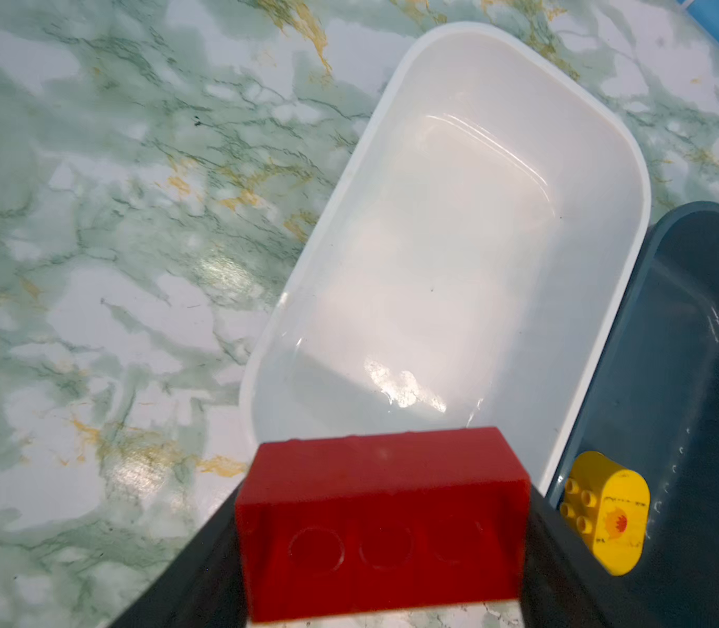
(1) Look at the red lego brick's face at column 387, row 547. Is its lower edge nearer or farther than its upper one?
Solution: farther
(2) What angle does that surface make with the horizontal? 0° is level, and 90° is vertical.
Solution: 9 deg
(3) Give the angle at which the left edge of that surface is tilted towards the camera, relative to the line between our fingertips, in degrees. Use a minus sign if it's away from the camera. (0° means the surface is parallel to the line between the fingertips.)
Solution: 3
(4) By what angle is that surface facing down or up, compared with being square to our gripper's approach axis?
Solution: up by 23 deg
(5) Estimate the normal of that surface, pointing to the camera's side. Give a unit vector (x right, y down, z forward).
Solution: x=0.00, y=0.13, z=-0.99
